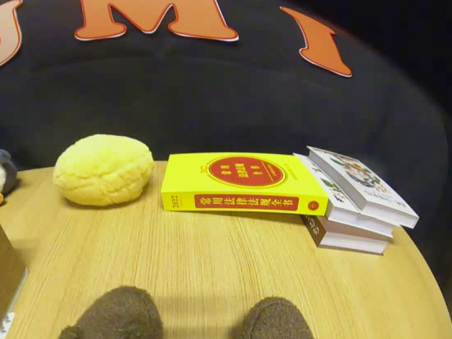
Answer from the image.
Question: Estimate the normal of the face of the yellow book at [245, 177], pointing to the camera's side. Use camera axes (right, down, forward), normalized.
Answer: x=-0.02, y=-0.90, z=-0.44

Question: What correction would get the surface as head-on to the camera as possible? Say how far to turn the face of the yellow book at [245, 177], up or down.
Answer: turn it down by 62 degrees

